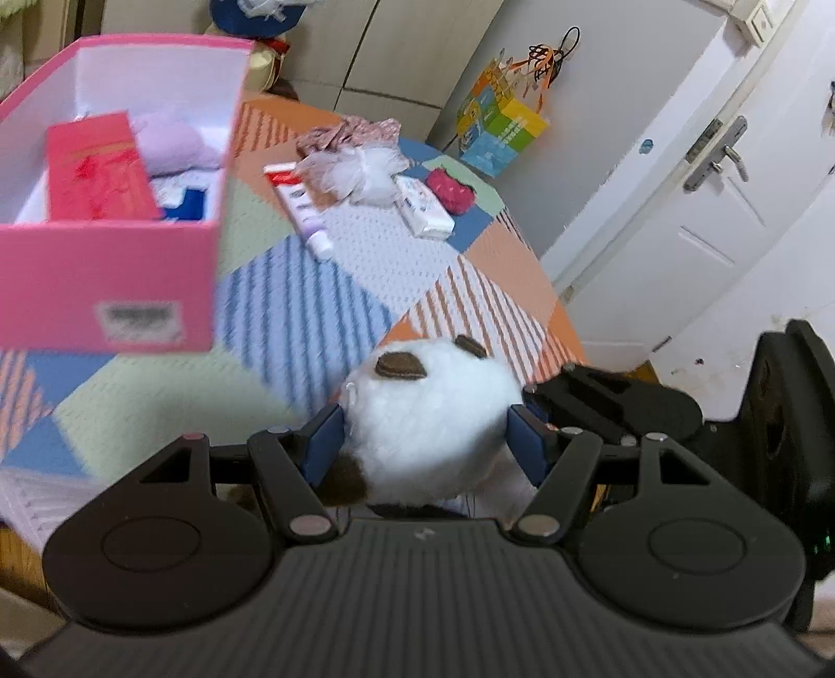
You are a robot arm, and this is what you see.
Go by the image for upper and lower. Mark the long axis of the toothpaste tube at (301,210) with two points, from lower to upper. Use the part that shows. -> (327,260) and (276,160)
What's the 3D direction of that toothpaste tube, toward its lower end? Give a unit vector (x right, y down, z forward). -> (0.49, 0.78, -0.38)
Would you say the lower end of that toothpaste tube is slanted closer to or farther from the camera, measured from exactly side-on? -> closer to the camera
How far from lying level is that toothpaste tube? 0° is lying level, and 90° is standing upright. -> 3 deg
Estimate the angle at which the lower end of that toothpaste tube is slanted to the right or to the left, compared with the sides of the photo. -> to the right by 27 deg
